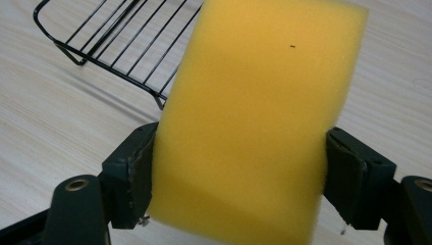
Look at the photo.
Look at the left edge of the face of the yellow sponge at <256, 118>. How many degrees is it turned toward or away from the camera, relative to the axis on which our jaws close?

1° away

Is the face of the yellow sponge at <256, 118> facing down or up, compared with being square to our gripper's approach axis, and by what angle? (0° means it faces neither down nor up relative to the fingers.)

23° up

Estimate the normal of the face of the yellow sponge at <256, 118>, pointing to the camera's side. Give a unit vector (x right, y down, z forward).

[-0.02, -0.09, -1.00]

